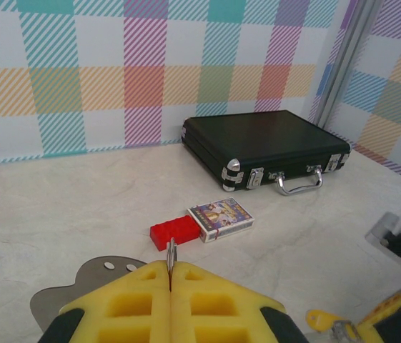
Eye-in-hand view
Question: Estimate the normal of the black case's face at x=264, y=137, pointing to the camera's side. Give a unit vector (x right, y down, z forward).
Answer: [0.15, -0.83, -0.53]

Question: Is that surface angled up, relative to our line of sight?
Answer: Yes

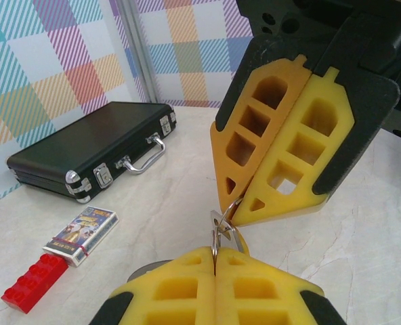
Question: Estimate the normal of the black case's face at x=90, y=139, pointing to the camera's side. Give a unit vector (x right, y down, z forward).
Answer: [-0.17, -0.83, -0.54]

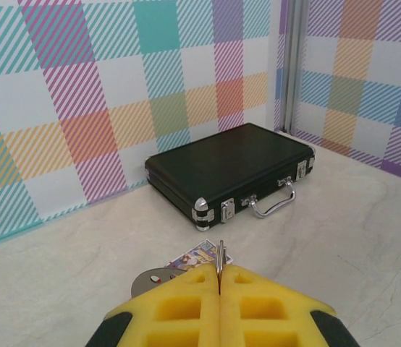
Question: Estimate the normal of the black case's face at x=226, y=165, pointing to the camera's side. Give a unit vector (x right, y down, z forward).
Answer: [-0.06, -0.85, -0.52]

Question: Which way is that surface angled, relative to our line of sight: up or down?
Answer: Up

